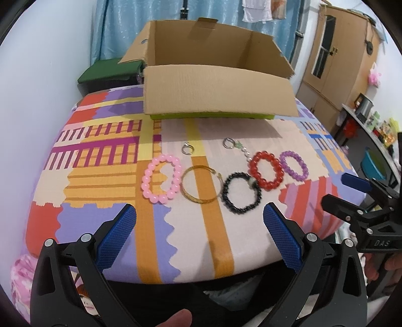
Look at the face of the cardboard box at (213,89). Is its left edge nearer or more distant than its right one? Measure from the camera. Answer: Nearer.
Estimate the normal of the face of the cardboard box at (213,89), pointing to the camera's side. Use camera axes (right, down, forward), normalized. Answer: [0.19, -0.02, -0.98]
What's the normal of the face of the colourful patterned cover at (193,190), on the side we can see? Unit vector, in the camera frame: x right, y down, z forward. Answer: [0.10, -0.62, -0.78]
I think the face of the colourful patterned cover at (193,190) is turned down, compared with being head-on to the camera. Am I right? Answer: No.
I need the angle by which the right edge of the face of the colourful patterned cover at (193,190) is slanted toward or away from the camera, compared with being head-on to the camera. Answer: Away by 4°.
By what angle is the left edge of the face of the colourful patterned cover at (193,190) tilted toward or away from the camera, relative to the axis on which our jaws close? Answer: Toward by 4°.
